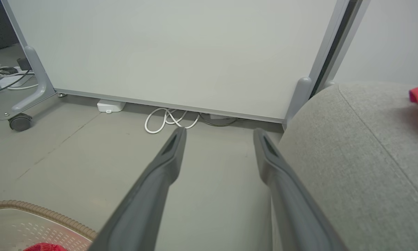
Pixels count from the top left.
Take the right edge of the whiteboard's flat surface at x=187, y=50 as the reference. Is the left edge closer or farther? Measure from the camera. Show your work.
Normal (right, down, forward): [-0.19, 0.61, -0.77]
Result: Farther
